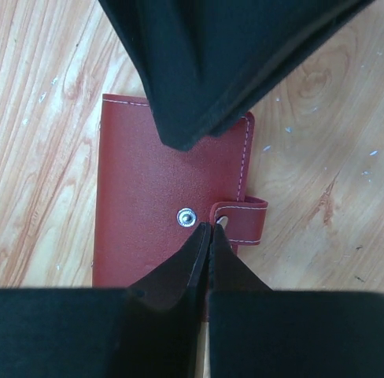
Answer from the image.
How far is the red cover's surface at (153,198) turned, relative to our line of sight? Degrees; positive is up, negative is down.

-13

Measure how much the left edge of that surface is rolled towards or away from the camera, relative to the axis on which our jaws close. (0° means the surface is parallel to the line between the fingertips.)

Away by 9 deg

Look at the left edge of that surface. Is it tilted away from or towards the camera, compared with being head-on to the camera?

Away

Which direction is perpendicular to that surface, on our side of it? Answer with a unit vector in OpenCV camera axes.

x=-0.24, y=0.18, z=-0.95

